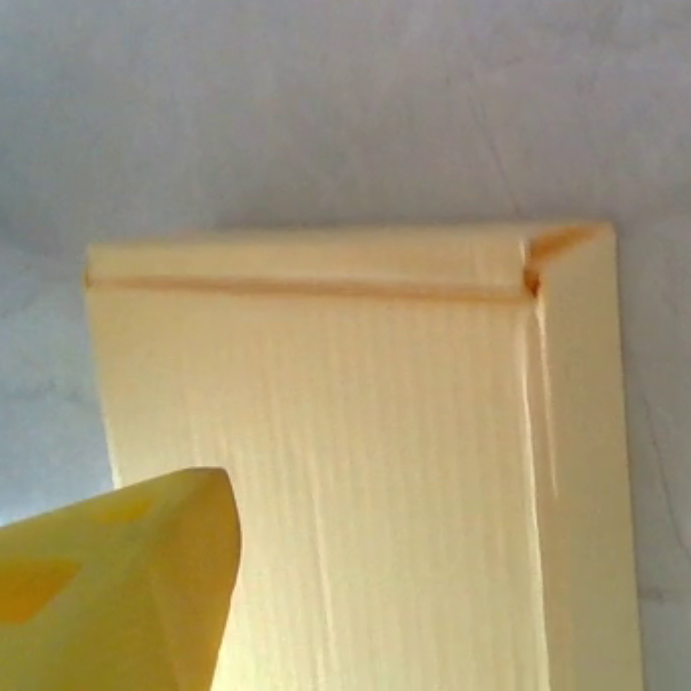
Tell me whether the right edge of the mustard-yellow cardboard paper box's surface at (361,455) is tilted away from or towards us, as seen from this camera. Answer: towards
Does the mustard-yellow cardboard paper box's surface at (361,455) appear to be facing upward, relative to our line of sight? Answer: no
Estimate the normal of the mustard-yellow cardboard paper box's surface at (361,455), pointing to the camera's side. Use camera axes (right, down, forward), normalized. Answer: x=-0.59, y=0.28, z=-0.76
